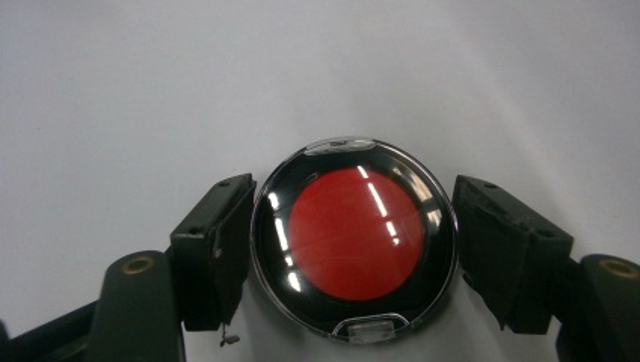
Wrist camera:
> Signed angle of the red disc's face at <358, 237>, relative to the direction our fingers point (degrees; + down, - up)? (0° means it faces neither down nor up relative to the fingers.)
-40
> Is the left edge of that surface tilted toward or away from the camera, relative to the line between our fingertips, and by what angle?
1 degree away from the camera
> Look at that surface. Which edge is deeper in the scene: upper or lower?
the upper edge
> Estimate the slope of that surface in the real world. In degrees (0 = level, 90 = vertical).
1 degree
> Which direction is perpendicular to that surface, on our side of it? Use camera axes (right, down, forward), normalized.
[-0.01, -0.37, -0.93]
